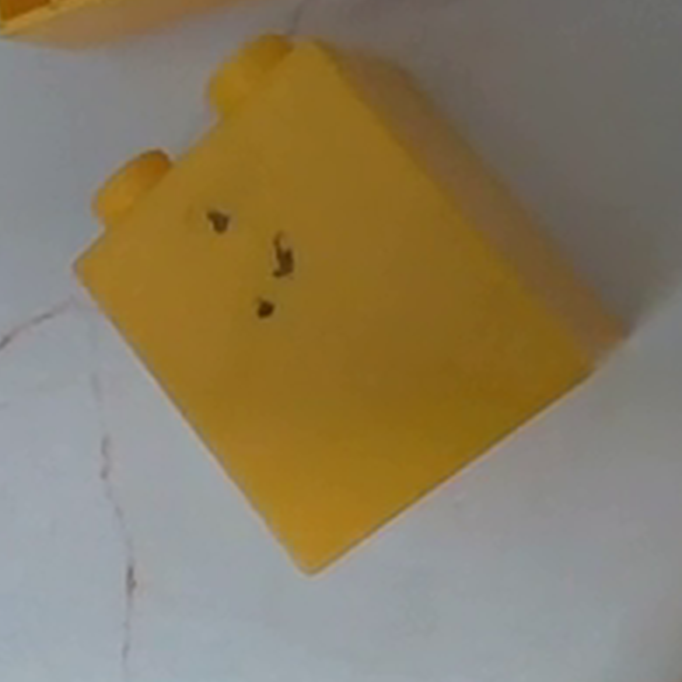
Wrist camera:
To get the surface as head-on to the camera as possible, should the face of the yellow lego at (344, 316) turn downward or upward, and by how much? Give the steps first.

Normal (right, down, forward): [-0.28, 0.09, -0.96]
Result: turn it 4° up

